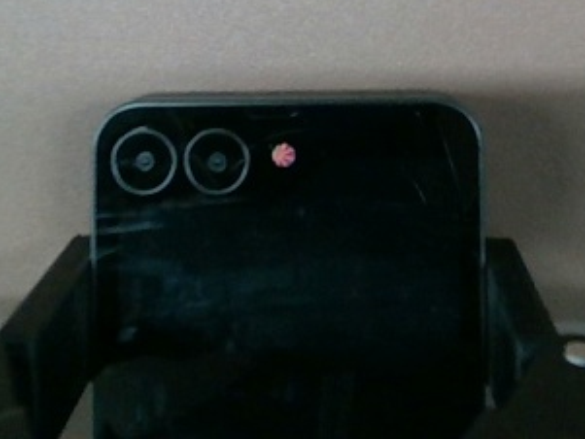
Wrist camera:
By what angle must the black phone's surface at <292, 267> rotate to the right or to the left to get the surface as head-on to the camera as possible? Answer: turn it right by 3 deg
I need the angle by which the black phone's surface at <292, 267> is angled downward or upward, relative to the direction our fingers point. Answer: up by 7 deg
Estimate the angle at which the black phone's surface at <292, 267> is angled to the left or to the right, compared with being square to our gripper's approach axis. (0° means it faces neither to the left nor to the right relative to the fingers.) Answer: right by 1 deg
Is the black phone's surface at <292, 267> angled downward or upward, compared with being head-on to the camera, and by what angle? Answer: down by 19 deg
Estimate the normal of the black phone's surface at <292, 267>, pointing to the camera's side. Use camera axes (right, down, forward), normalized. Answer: [-0.05, 0.27, -0.96]
